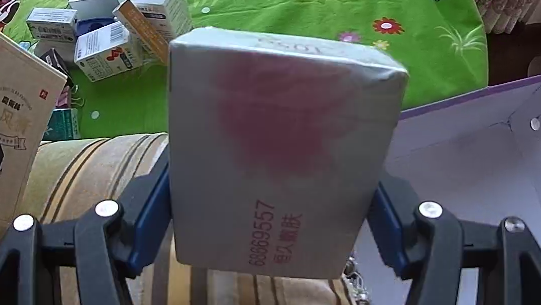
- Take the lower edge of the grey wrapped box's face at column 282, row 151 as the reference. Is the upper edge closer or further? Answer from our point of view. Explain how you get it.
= Normal (right, down, forward): x=-0.04, y=0.49, z=-0.87
Result: Closer.
